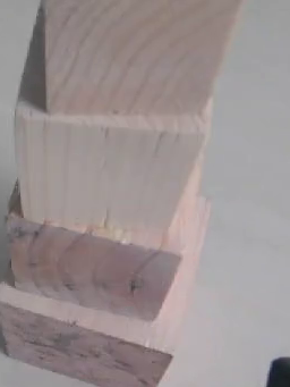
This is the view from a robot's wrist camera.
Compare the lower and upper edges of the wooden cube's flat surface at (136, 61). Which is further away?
Lower.
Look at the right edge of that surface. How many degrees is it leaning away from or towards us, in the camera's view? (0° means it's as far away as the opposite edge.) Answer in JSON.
{"direction": "none", "degrees": 0}
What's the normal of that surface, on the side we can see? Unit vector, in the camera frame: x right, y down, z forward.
x=0.00, y=0.82, z=-0.58
